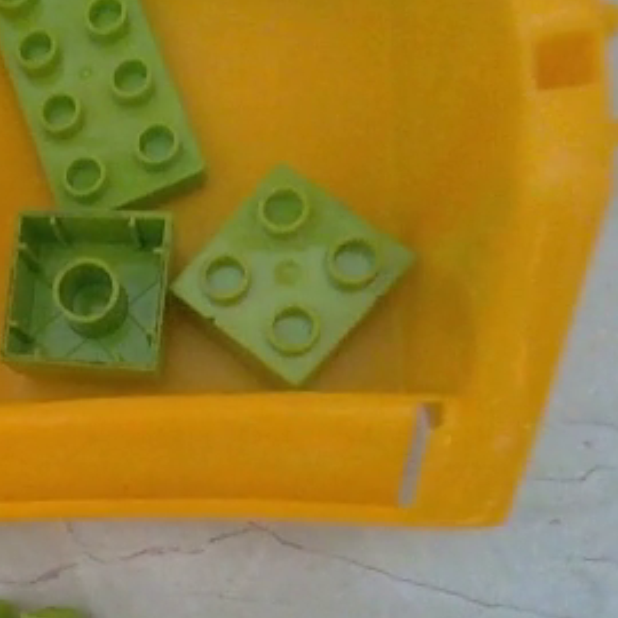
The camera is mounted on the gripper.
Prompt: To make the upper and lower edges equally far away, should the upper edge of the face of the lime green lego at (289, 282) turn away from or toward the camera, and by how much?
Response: turn it toward the camera by 14°

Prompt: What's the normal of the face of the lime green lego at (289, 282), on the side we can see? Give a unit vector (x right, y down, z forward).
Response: (0.04, -0.21, -0.98)

